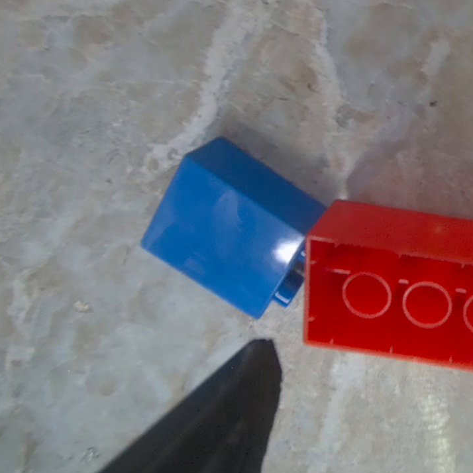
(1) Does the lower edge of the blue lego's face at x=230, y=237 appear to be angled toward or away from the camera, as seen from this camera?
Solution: away
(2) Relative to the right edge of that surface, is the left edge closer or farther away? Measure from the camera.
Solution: farther away
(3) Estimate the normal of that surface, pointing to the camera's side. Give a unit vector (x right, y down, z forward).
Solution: [-0.46, 0.50, -0.74]
